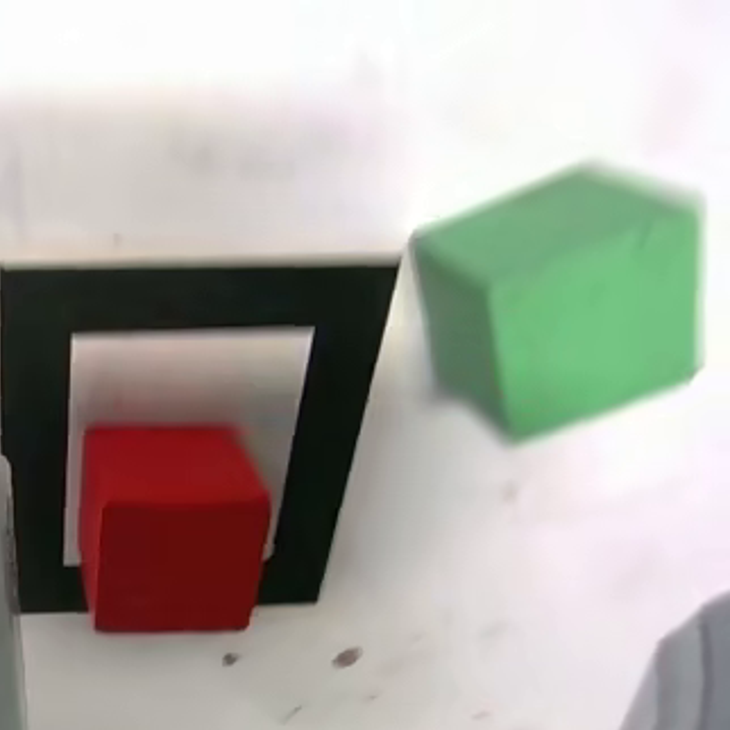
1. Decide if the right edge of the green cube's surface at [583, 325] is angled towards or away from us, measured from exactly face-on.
away
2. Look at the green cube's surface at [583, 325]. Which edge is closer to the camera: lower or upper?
upper
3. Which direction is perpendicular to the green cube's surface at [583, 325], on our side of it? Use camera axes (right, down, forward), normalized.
(0.34, 0.39, -0.86)
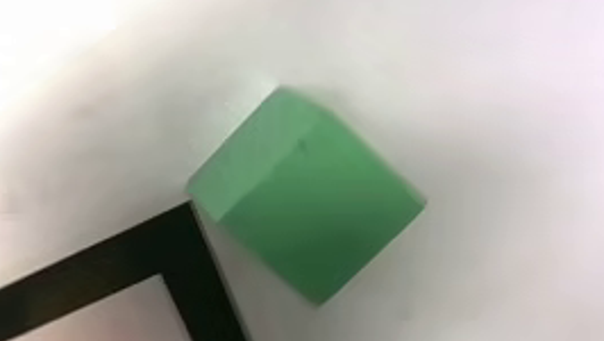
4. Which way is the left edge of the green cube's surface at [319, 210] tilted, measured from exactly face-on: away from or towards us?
towards
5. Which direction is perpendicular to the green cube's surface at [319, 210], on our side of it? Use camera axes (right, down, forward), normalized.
(0.30, 0.25, -0.92)
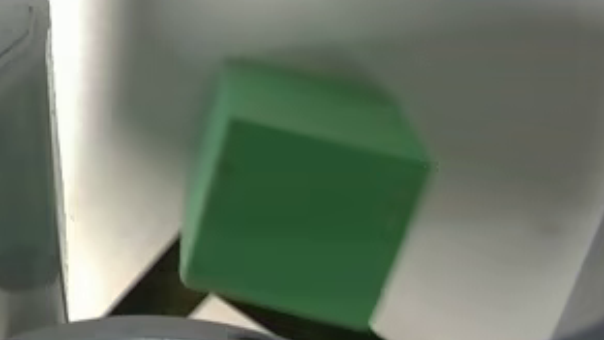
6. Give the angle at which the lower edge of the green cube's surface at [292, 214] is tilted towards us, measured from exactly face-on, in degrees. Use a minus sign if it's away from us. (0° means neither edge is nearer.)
-29
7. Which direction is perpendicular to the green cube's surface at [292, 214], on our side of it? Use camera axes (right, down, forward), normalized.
(0.09, 0.43, -0.90)
